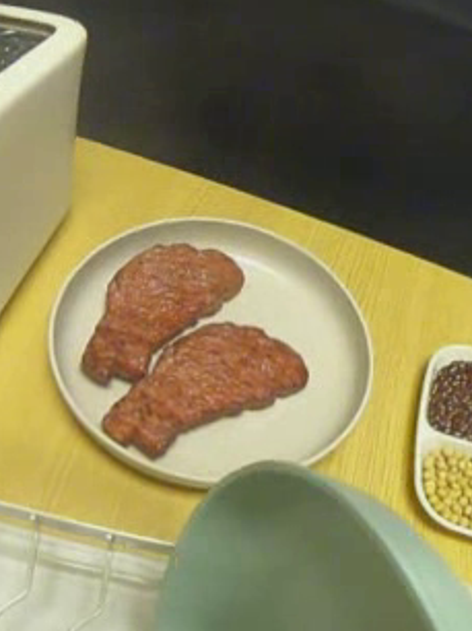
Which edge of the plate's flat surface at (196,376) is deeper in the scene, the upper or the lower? upper
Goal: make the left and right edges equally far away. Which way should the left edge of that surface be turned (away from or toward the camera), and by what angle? turn it 12 degrees away from the camera
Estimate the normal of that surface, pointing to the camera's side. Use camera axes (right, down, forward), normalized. (0.23, -0.61, -0.76)
